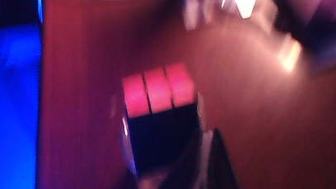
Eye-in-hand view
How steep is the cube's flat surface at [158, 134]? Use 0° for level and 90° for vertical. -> 50°
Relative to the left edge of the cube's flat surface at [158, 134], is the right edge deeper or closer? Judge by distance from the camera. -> deeper
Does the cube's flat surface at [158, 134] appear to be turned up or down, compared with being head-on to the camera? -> down
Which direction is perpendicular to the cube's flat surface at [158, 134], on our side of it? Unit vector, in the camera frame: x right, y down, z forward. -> x=0.17, y=0.40, z=-0.90
